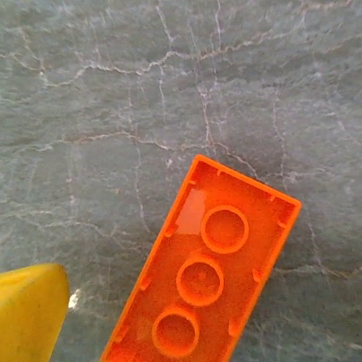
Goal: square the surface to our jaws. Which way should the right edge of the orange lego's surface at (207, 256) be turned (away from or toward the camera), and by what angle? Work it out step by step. Normal (right, down, forward): x=-0.20, y=0.02, z=-0.98
Line between the fingertips: x=0.99, y=-0.01, z=-0.12
Result: Turn it 5 degrees away from the camera
